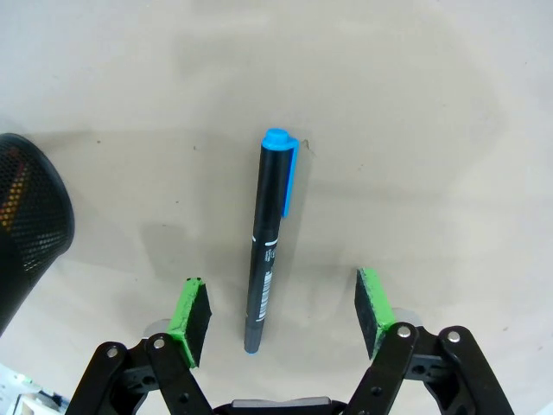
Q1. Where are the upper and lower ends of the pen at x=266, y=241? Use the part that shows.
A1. x=282, y=129 and x=250, y=353

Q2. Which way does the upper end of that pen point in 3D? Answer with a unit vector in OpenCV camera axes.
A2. x=0.13, y=-0.86, z=-0.50

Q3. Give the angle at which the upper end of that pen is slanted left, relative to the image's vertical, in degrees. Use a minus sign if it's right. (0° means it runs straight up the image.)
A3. -8

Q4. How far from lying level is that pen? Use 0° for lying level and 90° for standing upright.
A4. 1°

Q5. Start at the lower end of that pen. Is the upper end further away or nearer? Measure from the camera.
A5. nearer

